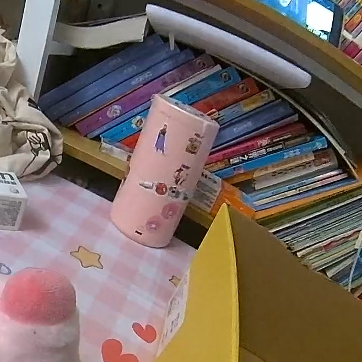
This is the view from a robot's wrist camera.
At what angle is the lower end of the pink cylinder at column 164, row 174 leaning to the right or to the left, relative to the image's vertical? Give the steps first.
Ends: lower column 136, row 241; upper column 188, row 105
Result: 21 degrees to the left.

